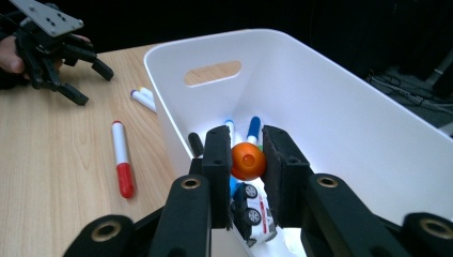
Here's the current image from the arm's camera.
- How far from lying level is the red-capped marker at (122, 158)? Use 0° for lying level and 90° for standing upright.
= 4°
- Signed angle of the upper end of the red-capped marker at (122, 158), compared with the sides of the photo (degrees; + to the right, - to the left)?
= -8
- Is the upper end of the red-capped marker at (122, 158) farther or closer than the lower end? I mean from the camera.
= Farther
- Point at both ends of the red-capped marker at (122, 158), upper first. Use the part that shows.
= (116, 120) and (127, 198)
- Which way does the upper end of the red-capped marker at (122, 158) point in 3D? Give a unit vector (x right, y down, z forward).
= [-0.38, -0.72, 0.58]
